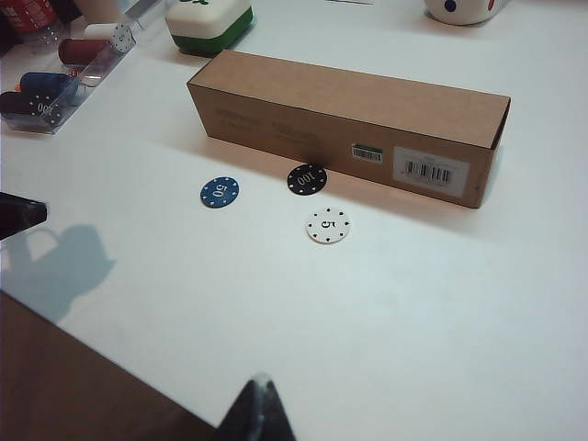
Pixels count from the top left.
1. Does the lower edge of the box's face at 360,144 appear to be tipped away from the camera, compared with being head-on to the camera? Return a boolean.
True
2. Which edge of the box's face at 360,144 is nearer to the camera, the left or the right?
Right.
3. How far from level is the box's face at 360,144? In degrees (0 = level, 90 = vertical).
87 deg.
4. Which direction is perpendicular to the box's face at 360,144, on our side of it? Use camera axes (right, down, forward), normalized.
x=-0.49, y=0.71, z=-0.51
